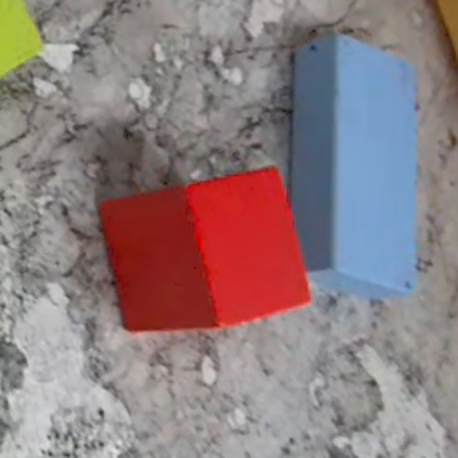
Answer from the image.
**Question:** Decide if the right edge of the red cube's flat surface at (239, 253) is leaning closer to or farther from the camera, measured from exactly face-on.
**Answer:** farther

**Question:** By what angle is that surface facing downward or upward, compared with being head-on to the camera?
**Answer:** up by 5 degrees

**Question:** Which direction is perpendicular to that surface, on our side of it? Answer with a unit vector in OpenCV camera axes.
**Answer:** [0.70, -0.08, -0.71]

